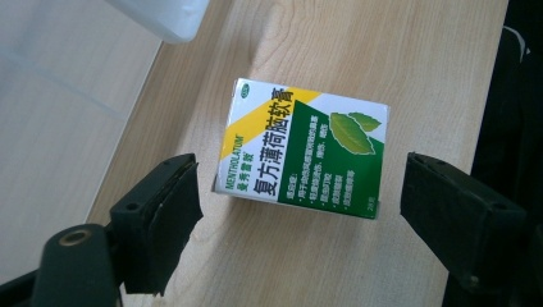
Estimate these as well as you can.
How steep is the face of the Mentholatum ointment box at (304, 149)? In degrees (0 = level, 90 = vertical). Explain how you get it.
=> Normal (right, down, forward): x=0.01, y=-0.18, z=-0.98
Up: x=0.03, y=-0.17, z=-0.99
Result: 1 degree.
